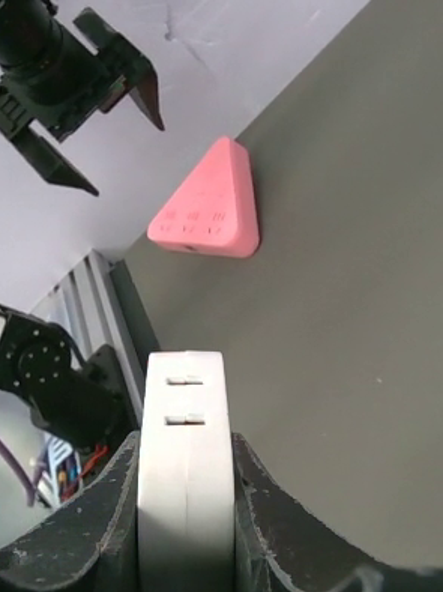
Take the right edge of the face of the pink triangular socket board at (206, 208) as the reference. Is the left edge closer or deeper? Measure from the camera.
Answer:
Deeper
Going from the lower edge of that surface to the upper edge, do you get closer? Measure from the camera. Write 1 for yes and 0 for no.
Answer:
0
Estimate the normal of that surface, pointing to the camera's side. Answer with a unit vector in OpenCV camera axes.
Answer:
x=-0.68, y=-0.37, z=-0.63
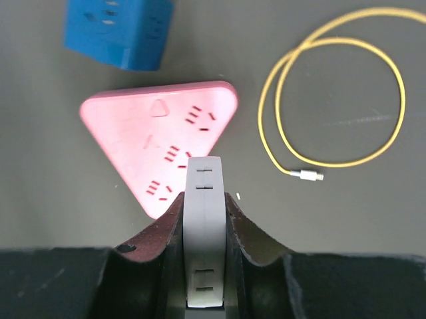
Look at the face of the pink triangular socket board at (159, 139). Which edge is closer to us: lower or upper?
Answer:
Upper
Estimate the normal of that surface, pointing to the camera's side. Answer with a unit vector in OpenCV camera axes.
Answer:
x=-0.03, y=0.41, z=-0.91
